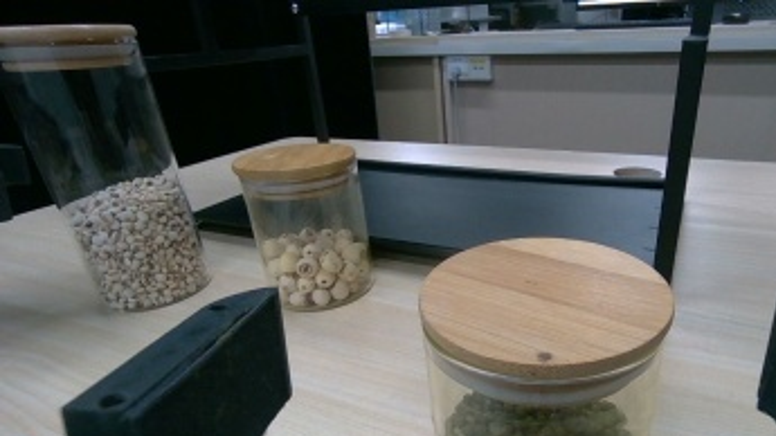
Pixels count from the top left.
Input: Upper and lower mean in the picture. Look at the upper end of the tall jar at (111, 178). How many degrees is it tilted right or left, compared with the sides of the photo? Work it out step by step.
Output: Ends: upper (57, 24); lower (156, 307)
Result: Left by 19°.
